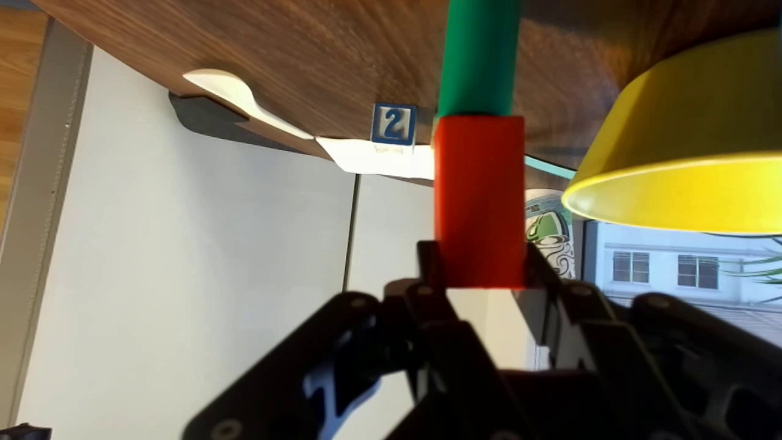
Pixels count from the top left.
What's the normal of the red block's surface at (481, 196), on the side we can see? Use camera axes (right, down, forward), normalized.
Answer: [-0.12, -0.14, -0.98]
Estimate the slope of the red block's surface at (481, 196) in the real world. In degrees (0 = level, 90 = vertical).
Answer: 88°
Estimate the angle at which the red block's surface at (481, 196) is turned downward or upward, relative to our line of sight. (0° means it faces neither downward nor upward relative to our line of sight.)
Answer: upward by 11°
